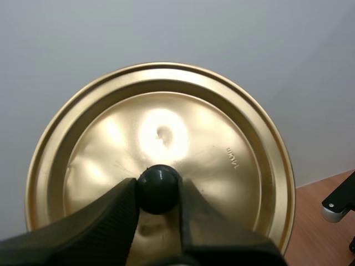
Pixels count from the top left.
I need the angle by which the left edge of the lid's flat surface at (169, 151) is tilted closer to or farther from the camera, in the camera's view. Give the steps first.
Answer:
Normal (right, down, forward): [-0.02, -0.21, -0.98]
Result: farther by 3°
